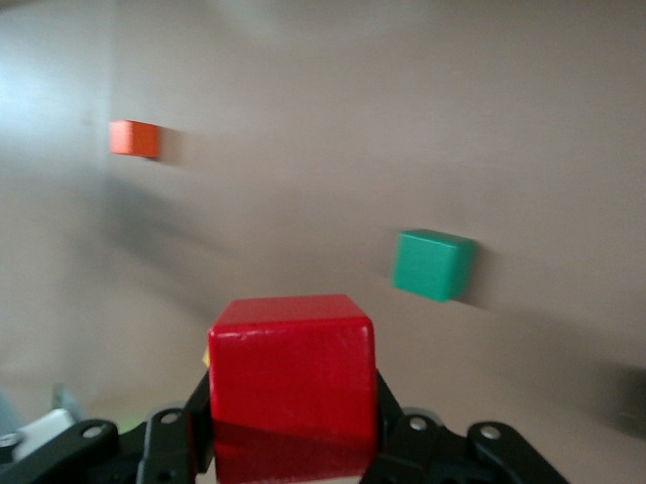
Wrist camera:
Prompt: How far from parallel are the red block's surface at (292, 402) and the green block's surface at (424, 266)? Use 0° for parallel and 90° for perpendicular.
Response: 40 deg

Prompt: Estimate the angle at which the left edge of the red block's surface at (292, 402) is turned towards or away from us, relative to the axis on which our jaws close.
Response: Towards by 3 deg

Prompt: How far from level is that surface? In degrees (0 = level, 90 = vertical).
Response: 40 deg

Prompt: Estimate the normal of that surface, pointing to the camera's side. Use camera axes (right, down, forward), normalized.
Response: x=0.06, y=0.01, z=-1.00

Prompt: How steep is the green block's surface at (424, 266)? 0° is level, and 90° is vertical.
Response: 1 deg

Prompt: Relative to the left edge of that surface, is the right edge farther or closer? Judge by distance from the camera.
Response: Closer

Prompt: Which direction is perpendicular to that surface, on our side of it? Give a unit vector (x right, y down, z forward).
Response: x=-0.60, y=0.05, z=-0.80

